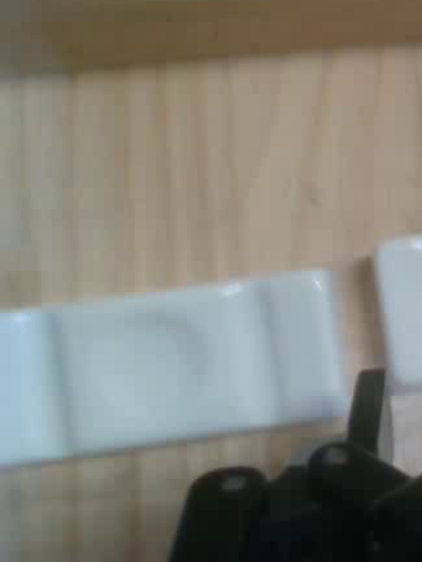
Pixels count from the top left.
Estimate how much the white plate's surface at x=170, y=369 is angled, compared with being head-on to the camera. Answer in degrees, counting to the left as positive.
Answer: 14
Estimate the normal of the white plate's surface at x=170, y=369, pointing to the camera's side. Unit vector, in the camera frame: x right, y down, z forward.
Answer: (-0.19, -0.04, -0.98)
